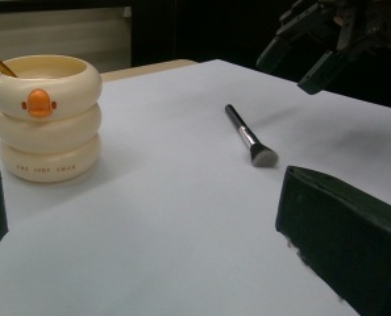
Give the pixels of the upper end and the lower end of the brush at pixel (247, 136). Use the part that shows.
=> (226, 105) and (270, 168)
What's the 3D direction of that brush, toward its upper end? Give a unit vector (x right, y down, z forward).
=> x=-0.15, y=-0.52, z=0.84
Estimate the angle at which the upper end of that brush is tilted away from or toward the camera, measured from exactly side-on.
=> 58° away from the camera
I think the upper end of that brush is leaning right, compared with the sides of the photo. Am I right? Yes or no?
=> No
